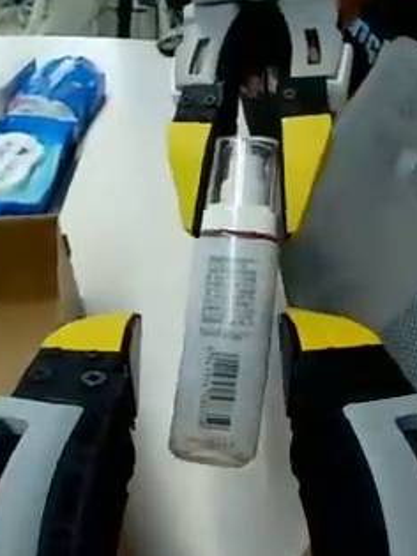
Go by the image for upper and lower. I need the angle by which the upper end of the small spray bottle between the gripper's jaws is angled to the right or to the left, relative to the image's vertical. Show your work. Ends: upper <246, 136>; lower <207, 463>
Result: 7 degrees to the right
